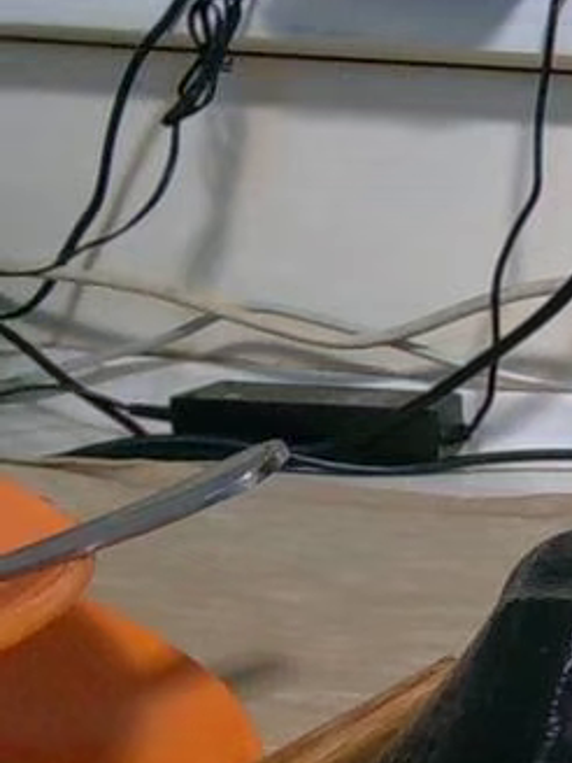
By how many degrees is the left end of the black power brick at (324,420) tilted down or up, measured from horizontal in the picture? up by 9°
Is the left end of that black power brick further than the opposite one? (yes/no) yes
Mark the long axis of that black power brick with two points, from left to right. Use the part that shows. (171,396) and (460,441)
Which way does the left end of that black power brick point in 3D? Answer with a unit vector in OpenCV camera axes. (-0.89, -0.13, 0.44)
